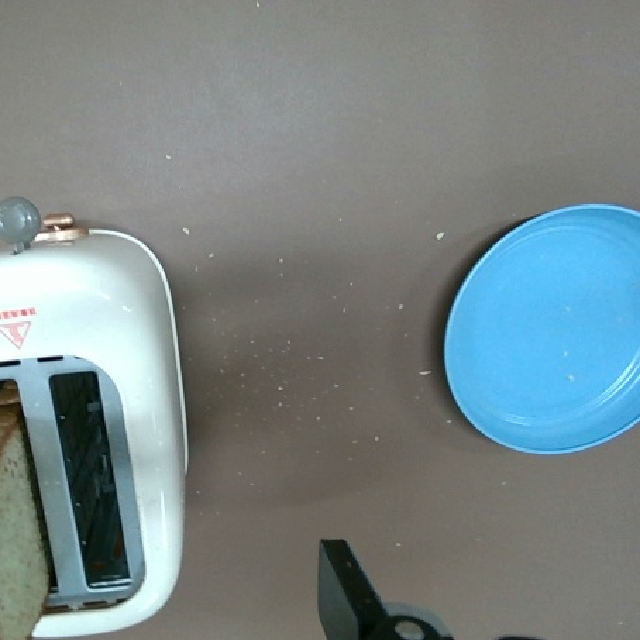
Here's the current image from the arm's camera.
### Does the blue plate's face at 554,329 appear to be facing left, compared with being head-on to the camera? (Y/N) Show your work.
Normal (right, down, forward): [0.24, 0.21, -0.95]
Result: N

